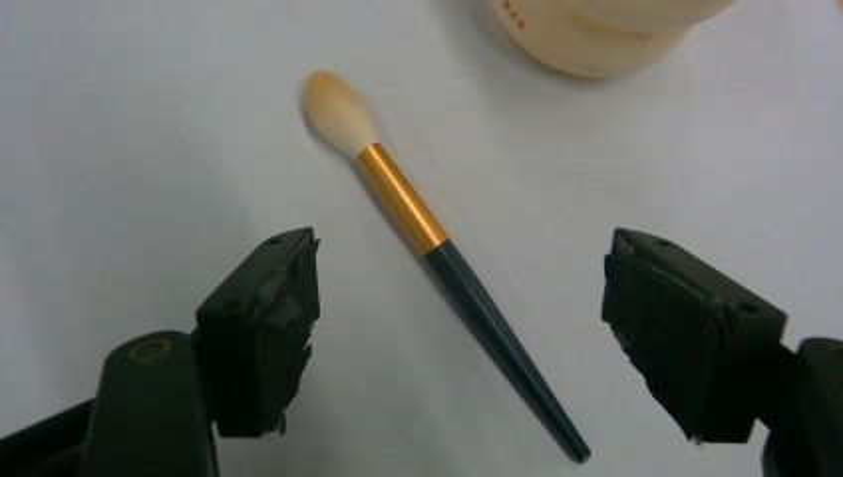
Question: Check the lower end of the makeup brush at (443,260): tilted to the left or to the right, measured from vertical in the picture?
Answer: To the right.

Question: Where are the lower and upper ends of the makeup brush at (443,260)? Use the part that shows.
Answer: (585,460) and (311,75)

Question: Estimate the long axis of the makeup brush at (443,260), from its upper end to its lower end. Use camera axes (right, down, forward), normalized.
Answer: [0.58, 0.81, 0.04]

